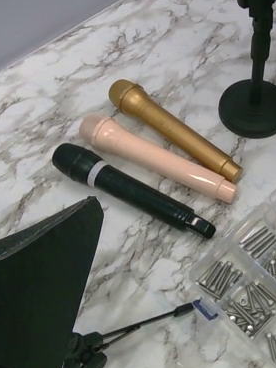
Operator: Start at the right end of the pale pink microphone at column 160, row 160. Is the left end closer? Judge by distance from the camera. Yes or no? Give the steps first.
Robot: Ends: left column 81, row 123; right column 235, row 194
Axis, right to left (right, down, forward): x=-0.84, y=-0.42, z=0.35
Result: no
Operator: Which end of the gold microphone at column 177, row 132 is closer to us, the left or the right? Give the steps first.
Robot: Ends: left column 112, row 85; right column 240, row 177
Axis, right to left (right, down, forward): x=-0.71, y=-0.58, z=0.40
Result: right
